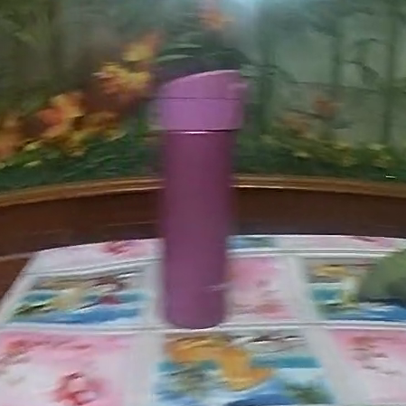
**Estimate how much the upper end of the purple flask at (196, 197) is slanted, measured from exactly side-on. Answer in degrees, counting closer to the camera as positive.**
12

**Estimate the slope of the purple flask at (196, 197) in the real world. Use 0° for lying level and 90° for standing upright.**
88 degrees.

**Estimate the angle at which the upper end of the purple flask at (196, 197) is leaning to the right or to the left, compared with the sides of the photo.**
Right by 3 degrees.

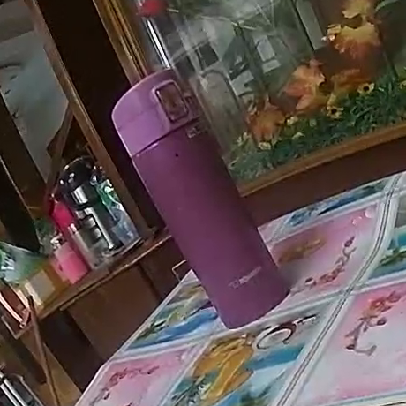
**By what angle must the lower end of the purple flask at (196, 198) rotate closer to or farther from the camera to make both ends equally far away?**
Turn it closer to the camera by 7 degrees.

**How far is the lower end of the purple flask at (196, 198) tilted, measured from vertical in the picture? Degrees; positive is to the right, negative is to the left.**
27

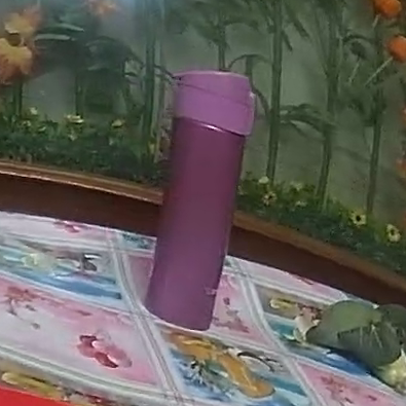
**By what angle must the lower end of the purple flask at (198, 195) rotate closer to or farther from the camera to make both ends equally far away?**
Turn it closer to the camera by 7 degrees.

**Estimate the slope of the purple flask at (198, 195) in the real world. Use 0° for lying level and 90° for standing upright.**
86 degrees.

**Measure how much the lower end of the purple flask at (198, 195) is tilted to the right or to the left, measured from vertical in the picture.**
Left by 7 degrees.

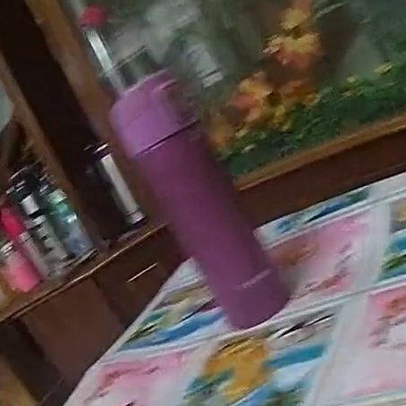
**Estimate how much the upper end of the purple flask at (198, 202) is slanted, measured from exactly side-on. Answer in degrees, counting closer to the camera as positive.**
10

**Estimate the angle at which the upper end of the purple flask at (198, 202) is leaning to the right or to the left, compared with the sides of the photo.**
Left by 30 degrees.

